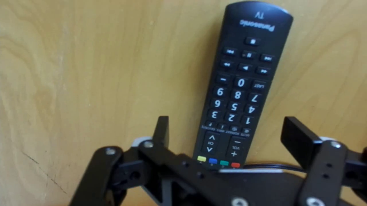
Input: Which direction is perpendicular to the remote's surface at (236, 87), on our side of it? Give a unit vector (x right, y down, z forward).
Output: [-0.07, 0.35, -0.93]
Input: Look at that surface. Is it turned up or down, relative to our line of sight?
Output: down
